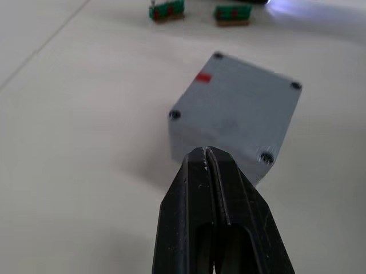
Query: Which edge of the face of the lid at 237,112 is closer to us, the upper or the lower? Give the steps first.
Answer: Normal (right, down, forward): [0.03, -0.58, -0.82]
Result: lower
